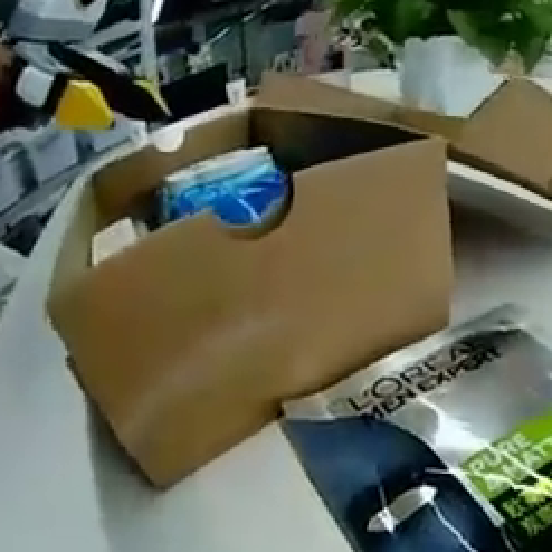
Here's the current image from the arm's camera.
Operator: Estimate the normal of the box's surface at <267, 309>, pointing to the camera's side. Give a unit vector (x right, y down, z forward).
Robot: x=0.32, y=0.32, z=-0.89
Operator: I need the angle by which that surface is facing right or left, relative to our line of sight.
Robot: Right by 20°.
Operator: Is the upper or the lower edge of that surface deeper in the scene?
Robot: Lower.
